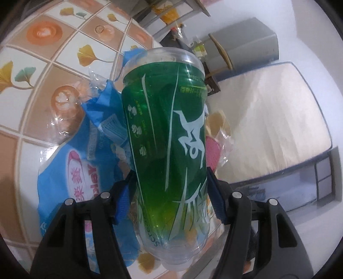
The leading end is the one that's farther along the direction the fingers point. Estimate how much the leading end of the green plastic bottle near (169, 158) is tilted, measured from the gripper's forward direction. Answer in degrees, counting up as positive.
75
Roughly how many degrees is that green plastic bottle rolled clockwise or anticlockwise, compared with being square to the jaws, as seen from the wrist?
5 deg anticlockwise.
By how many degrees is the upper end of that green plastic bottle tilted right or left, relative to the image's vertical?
5 deg left.
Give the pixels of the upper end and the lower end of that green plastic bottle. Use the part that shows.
(161, 46) and (180, 268)
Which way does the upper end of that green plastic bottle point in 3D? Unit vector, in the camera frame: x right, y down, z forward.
x=-0.08, y=-1.00, z=-0.02
